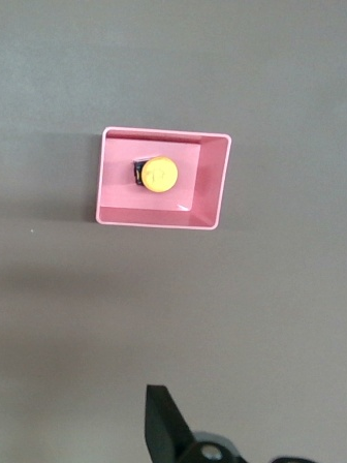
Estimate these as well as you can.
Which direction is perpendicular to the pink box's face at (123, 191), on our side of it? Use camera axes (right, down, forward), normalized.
(0.29, 0.23, -0.93)
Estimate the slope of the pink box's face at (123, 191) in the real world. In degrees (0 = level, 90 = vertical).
1°
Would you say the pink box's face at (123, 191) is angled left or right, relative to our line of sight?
right
